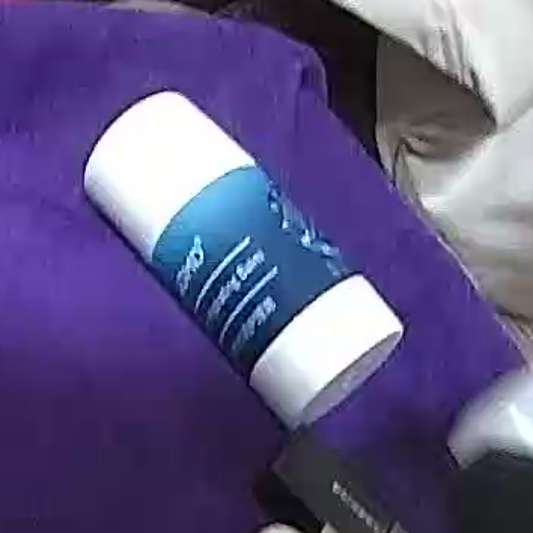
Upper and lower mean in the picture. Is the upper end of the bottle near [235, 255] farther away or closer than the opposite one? farther away
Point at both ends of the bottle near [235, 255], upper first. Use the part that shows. [110, 125] and [350, 394]
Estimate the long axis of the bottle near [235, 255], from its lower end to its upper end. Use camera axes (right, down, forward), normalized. [-0.65, -0.71, 0.27]
